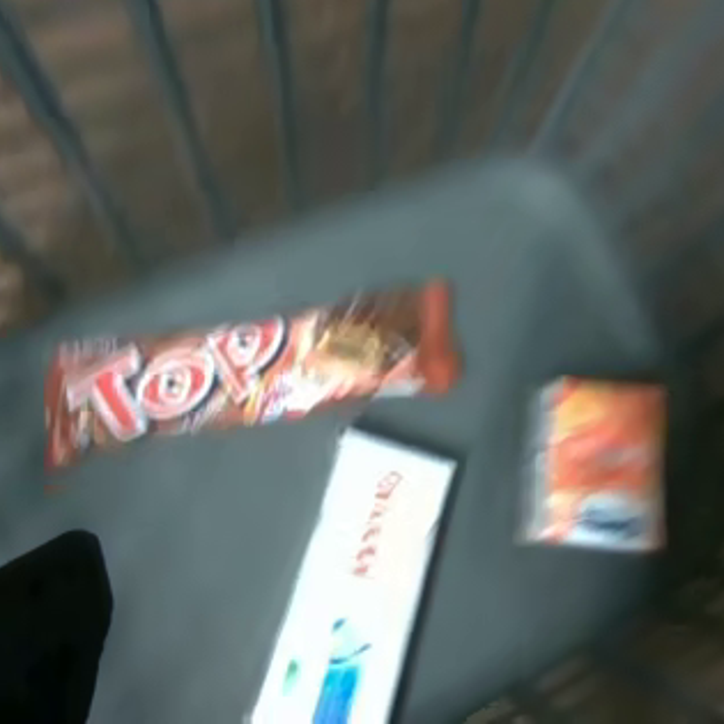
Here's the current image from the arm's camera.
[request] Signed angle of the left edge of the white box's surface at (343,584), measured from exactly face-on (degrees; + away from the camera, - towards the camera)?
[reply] 12
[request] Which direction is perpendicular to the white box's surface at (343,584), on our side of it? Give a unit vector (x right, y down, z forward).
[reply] x=-0.18, y=-0.37, z=-0.91
